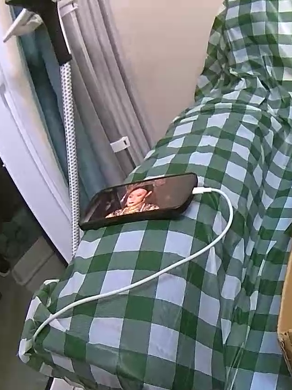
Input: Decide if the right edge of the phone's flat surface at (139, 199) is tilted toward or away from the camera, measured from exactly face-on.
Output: Toward.
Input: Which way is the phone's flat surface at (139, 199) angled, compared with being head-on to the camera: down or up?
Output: Up.
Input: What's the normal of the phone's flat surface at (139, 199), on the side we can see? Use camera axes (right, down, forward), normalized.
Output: (-0.34, -0.81, -0.48)
